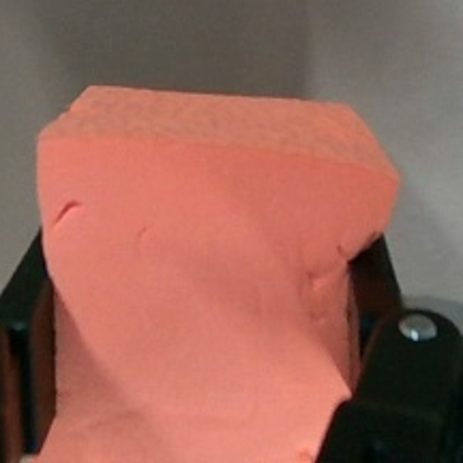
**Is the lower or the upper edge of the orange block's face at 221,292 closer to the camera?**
The upper edge.

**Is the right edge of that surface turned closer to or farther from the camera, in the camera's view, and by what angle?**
5 degrees farther from the camera.

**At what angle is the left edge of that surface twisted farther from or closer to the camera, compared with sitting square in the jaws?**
7 degrees closer to the camera.

